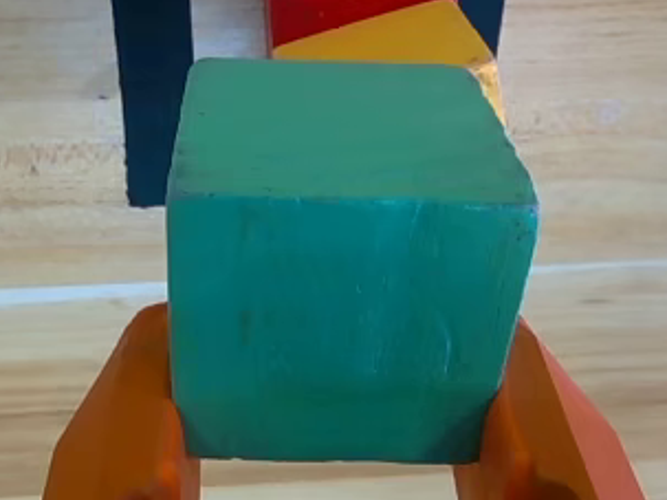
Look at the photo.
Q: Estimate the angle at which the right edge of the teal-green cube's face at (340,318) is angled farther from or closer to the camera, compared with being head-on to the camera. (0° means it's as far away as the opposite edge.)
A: 5 degrees farther from the camera
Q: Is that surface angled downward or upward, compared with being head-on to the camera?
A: downward
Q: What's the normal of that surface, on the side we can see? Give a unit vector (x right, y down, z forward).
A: (0.07, 0.51, -0.86)
